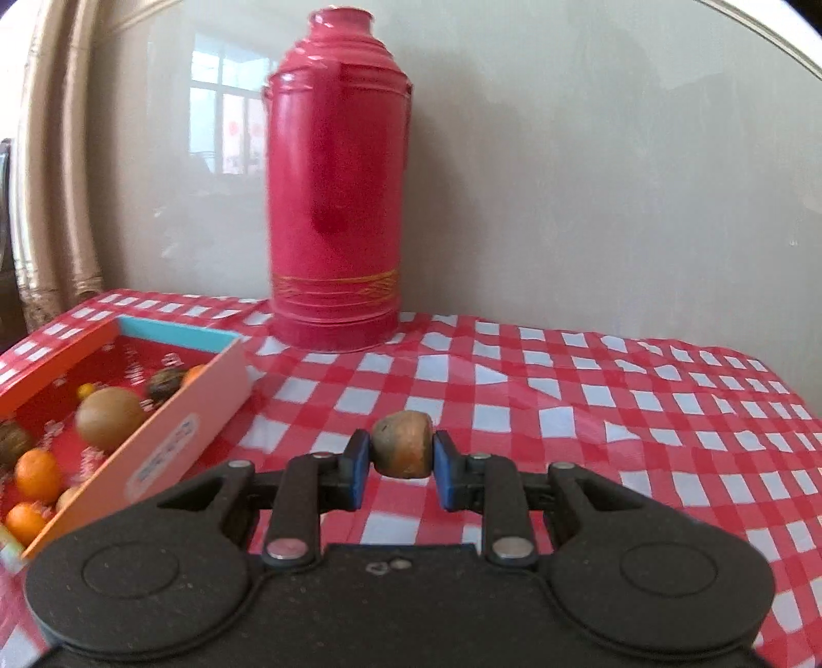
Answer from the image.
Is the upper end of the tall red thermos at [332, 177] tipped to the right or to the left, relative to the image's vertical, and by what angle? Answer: To the right by 1°.
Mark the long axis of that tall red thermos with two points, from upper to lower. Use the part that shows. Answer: [342, 6] and [333, 354]
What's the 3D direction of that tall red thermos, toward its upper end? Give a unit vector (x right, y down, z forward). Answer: [0.07, -0.88, -0.46]
